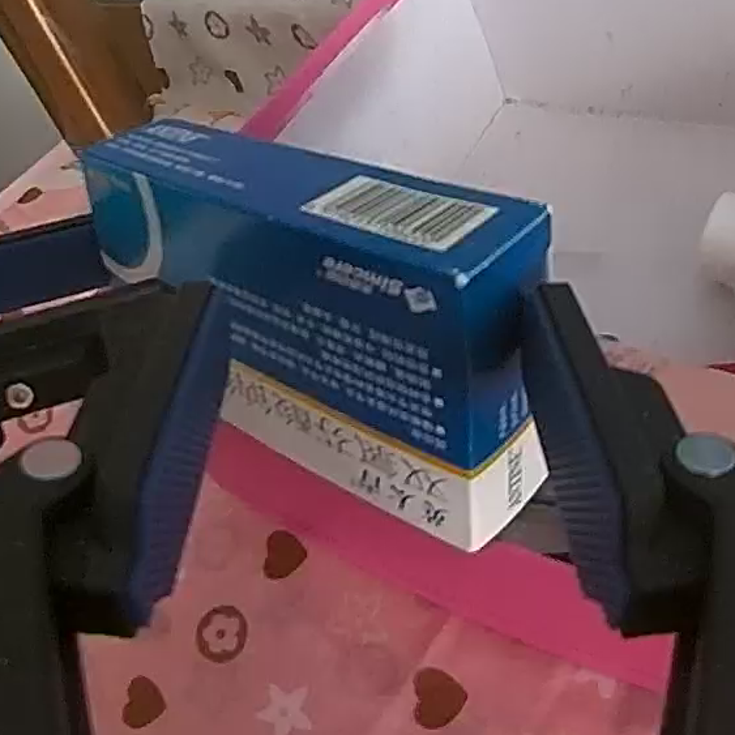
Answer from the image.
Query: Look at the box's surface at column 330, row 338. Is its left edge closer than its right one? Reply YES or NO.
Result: NO
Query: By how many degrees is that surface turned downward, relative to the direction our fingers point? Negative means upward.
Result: 6
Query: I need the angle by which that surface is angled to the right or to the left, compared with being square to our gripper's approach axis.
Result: 40° to the left
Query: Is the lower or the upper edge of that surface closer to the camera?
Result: the upper edge
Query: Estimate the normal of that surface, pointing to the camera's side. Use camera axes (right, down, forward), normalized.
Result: x=-0.64, y=0.49, z=-0.59
